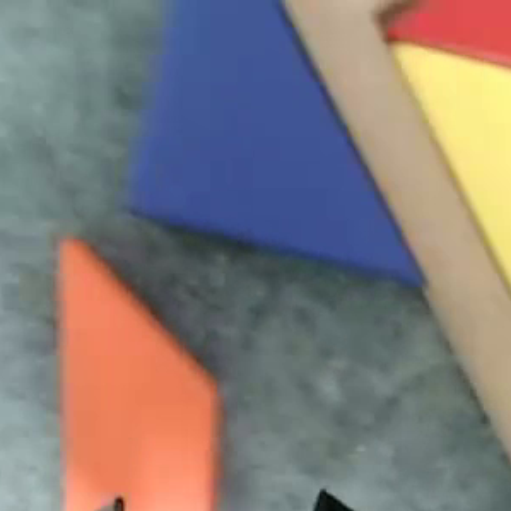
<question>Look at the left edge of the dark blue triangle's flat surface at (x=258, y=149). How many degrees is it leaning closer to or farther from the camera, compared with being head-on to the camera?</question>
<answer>3 degrees closer</answer>
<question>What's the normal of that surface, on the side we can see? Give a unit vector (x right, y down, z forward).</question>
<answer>[0.04, 0.08, -1.00]</answer>
